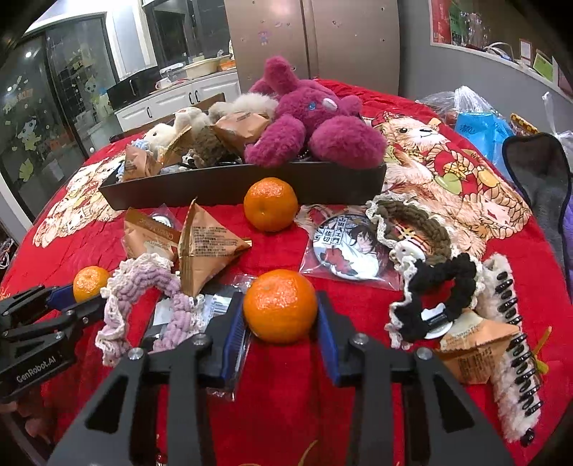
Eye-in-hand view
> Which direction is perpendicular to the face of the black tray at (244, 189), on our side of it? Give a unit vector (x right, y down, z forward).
(-0.13, 0.76, -0.64)
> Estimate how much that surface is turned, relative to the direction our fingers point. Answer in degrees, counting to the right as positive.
-11
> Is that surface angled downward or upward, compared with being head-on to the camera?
Downward.
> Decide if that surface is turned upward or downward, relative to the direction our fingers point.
Downward.
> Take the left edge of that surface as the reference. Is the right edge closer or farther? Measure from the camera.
Closer.
